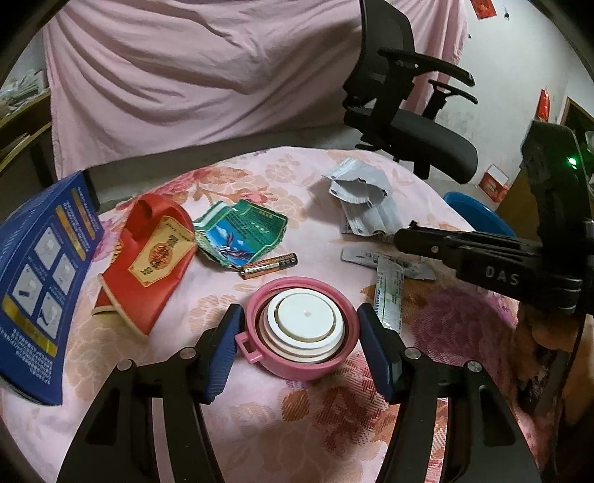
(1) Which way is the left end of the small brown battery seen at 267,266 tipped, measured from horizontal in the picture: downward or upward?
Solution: down
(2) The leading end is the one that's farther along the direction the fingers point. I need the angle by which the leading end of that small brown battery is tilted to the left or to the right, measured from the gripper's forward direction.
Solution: right by 64°
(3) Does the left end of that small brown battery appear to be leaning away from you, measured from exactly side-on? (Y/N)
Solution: N
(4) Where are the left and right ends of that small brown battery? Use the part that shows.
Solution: 237,273 and 297,258
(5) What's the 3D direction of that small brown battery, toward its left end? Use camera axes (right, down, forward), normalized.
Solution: [-0.89, 0.20, -0.41]
